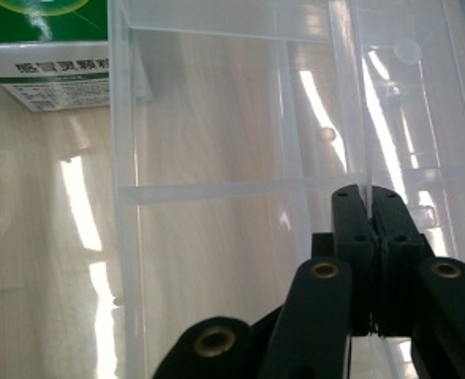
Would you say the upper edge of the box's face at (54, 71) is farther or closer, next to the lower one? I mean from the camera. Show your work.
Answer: Normal (right, down, forward): x=0.10, y=0.97, z=-0.23
Result: closer
